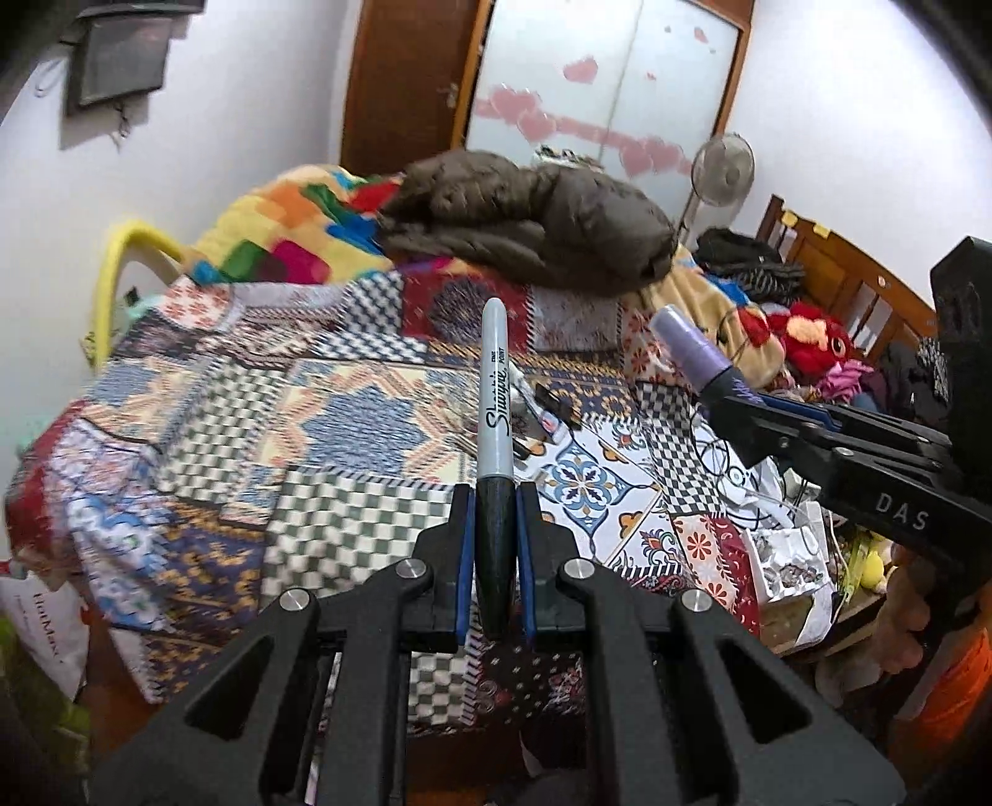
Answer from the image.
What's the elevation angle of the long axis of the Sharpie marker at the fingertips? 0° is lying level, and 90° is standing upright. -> 11 degrees
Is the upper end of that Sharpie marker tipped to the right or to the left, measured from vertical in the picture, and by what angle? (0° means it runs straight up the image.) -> to the left by 1 degree
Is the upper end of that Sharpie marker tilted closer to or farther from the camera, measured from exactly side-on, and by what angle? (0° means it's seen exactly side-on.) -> farther from the camera by 32 degrees
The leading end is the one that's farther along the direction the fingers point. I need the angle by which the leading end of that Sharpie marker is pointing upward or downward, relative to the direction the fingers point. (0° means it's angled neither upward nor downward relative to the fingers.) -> upward by 39 degrees
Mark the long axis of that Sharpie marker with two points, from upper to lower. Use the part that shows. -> column 493, row 297 and column 496, row 639
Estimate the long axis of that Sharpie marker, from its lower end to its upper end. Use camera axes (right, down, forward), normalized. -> [-0.01, -0.82, 0.58]
